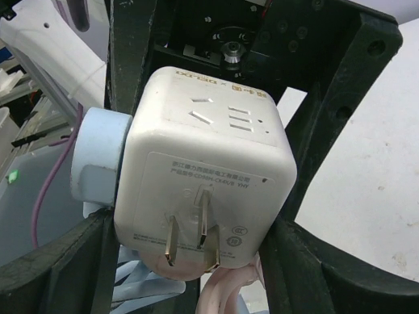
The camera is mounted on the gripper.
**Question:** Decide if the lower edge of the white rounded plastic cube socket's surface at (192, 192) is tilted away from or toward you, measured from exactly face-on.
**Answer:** away from me

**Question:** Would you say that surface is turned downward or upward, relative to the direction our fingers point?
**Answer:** upward

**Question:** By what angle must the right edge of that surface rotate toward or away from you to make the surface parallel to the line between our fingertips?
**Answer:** turn it away from me by 1 degree

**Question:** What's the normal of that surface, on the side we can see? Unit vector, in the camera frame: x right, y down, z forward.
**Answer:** [0.01, 0.53, -0.85]

